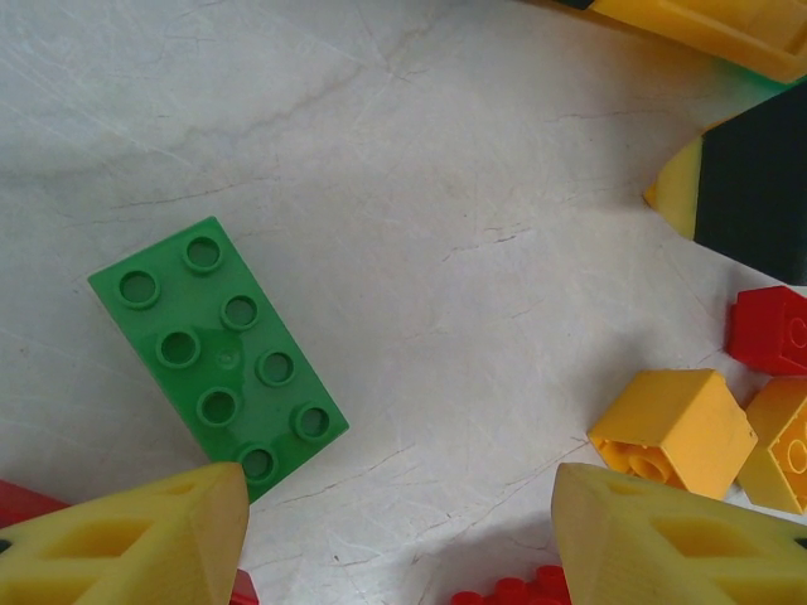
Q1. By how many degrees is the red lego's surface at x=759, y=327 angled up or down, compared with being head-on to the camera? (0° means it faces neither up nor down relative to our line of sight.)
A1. 21 degrees up

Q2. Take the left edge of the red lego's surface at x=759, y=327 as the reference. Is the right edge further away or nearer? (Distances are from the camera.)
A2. nearer

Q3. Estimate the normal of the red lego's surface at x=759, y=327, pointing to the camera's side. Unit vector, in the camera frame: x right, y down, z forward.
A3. [-0.89, -0.33, -0.32]

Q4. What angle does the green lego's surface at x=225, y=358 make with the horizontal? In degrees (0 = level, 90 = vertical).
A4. 0 degrees

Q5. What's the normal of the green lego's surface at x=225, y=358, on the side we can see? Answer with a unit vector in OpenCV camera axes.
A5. [0.42, -0.13, -0.90]

